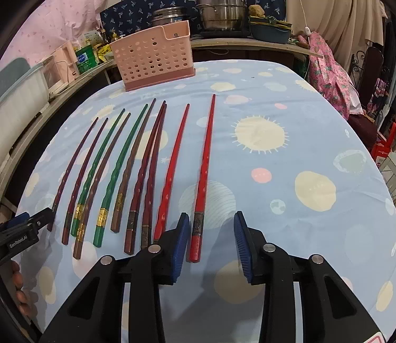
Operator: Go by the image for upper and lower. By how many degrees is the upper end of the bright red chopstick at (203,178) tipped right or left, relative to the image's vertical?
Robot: right by 7 degrees
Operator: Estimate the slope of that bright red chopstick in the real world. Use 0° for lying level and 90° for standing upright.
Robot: 0 degrees
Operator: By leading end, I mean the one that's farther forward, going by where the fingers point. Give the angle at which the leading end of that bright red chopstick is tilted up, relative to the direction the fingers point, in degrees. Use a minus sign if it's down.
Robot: 40
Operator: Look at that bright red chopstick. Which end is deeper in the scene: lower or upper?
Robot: the upper end
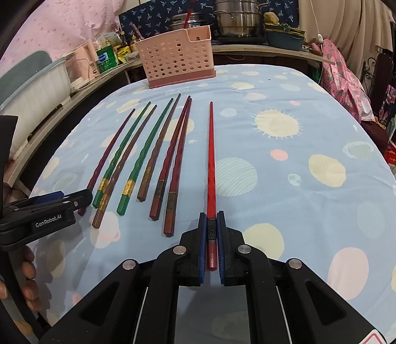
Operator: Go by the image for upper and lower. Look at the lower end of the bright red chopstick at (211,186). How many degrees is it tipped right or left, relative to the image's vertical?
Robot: 0 degrees
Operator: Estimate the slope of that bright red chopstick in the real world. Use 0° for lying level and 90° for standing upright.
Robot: 3 degrees
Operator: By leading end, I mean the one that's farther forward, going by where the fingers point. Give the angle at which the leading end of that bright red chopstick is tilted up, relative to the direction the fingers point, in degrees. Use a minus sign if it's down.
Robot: 34
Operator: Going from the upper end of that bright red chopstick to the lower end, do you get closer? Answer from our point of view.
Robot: yes
